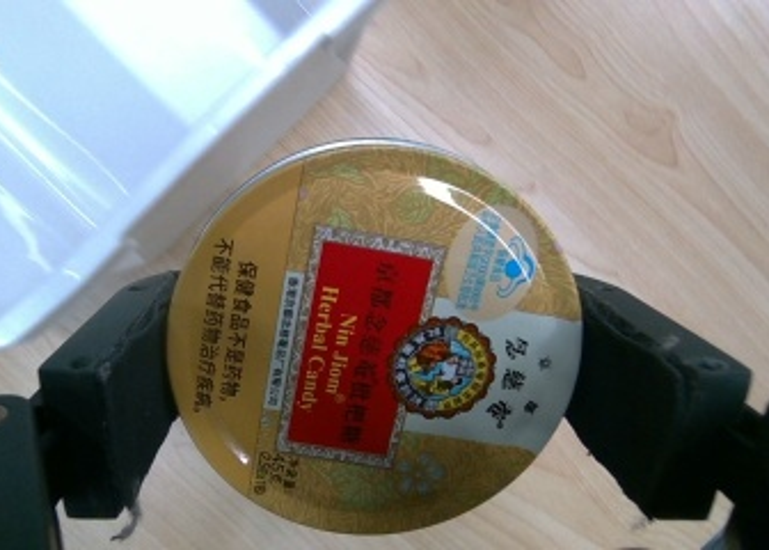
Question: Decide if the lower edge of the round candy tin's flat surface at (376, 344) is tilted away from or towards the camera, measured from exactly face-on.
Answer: Away

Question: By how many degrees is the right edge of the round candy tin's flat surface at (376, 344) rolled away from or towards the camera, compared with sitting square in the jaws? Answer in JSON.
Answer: {"direction": "towards", "degrees": 1}

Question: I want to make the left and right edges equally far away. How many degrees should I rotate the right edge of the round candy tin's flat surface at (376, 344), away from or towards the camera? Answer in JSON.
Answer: {"turn": "towards", "degrees": 6}

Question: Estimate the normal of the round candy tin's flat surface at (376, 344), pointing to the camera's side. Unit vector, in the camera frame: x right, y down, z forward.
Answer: x=0.11, y=0.20, z=-0.97

